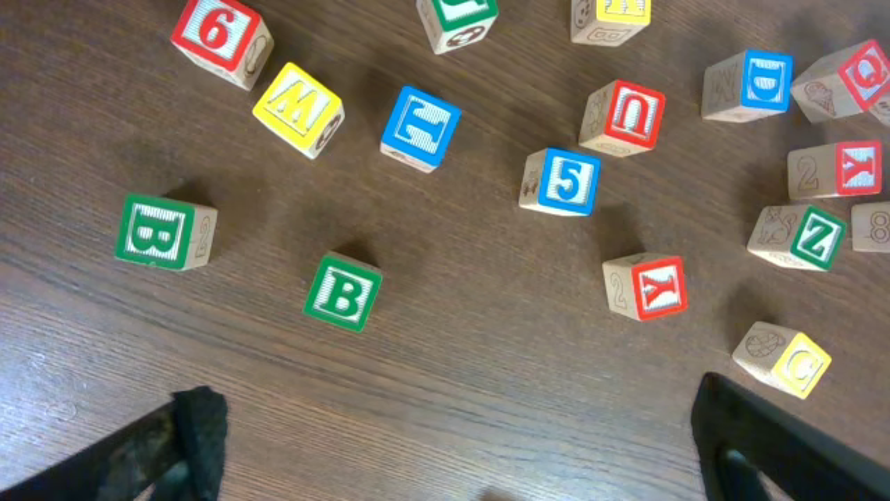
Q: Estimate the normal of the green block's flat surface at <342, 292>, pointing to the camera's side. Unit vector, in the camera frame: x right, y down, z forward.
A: x=0.15, y=0.06, z=-0.99
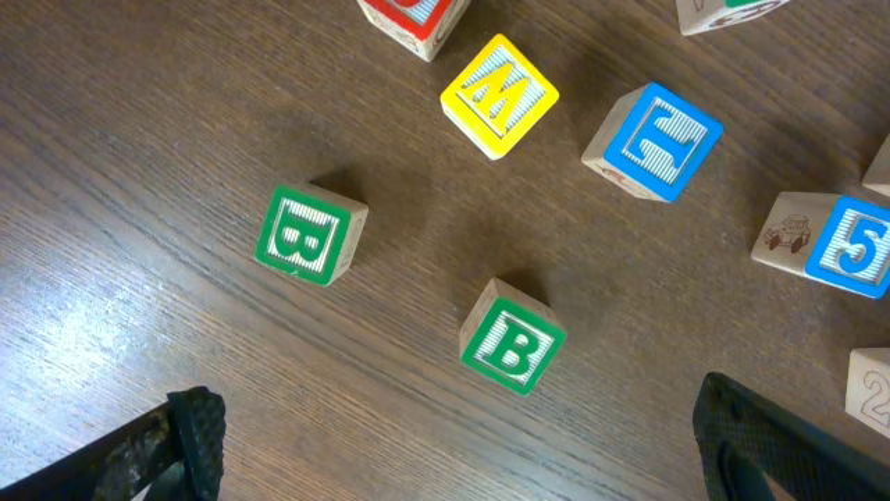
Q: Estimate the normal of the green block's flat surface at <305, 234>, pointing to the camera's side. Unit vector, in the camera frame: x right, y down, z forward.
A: x=-0.02, y=0.17, z=-0.99
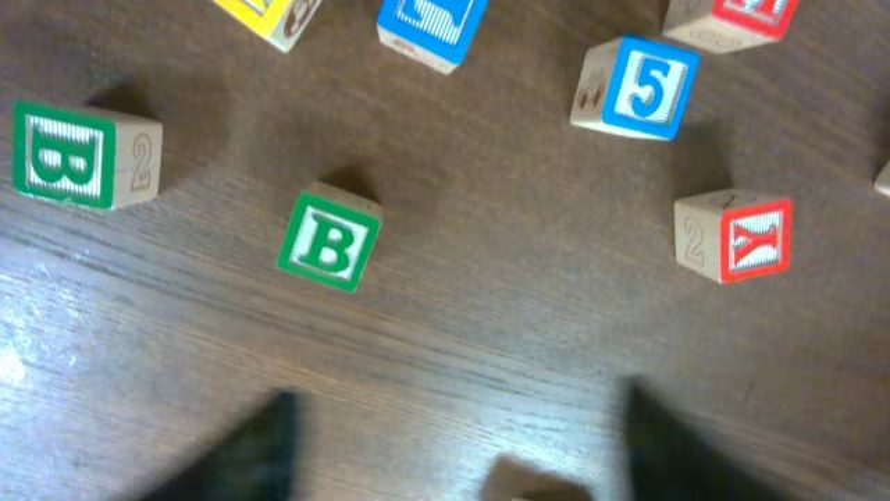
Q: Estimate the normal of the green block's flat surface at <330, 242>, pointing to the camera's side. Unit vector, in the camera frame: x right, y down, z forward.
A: x=0.11, y=0.27, z=-0.96
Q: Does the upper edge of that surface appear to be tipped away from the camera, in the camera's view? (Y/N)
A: N
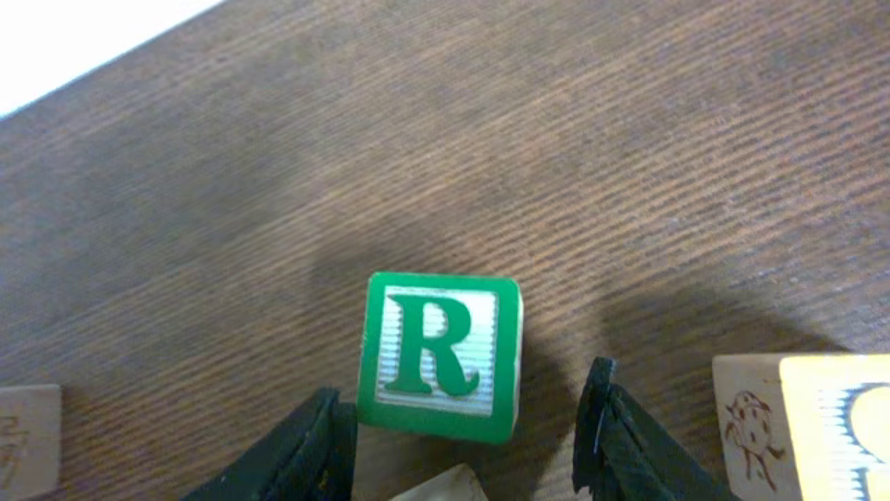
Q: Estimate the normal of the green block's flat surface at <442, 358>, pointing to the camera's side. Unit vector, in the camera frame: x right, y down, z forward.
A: x=-0.21, y=-0.21, z=-0.95
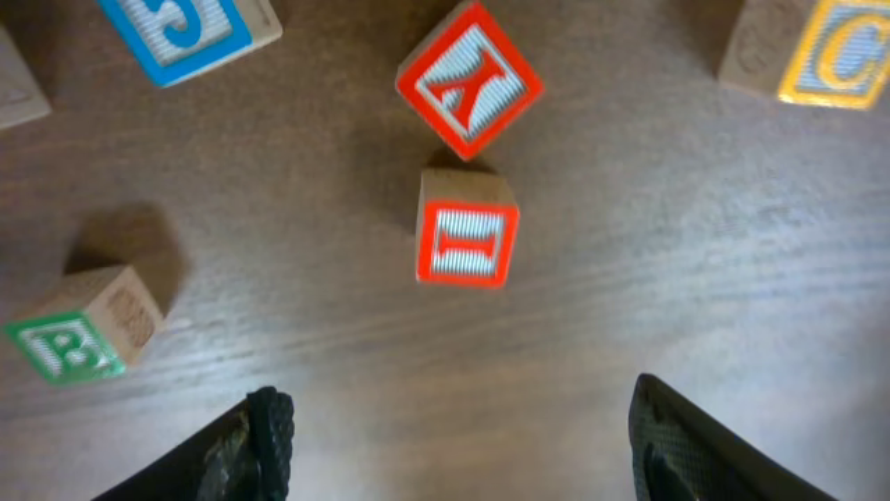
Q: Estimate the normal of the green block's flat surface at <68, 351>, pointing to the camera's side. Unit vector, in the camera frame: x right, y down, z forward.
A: x=0.06, y=0.48, z=-0.88
